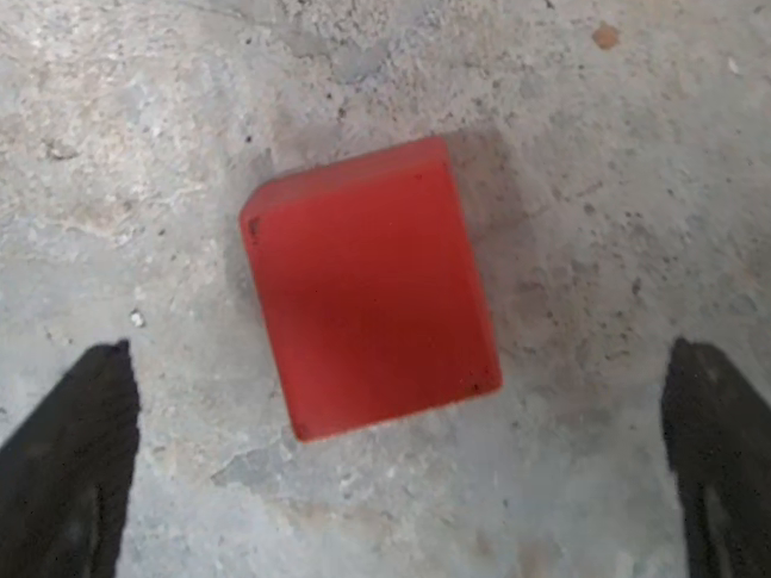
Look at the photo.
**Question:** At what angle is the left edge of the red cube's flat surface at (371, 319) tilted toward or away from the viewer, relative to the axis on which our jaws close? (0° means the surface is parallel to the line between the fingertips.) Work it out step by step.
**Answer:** Normal (right, down, forward): x=-0.06, y=0.41, z=-0.91
Line between the fingertips: x=1.00, y=-0.01, z=0.00
Result: 4° away from the viewer

